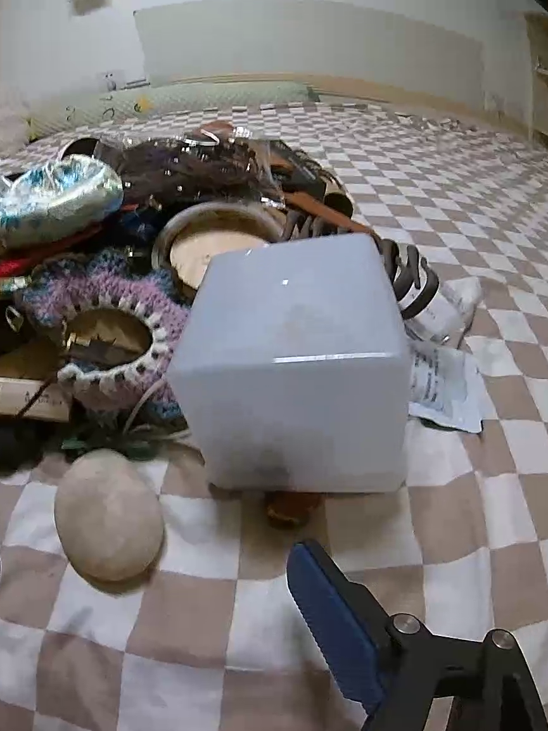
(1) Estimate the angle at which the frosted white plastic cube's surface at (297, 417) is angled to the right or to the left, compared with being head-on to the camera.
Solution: 5° left
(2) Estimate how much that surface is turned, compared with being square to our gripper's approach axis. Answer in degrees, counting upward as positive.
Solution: -36
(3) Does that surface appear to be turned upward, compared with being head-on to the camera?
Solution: no
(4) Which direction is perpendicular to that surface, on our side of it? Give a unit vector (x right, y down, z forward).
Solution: x=-0.09, y=0.60, z=-0.79
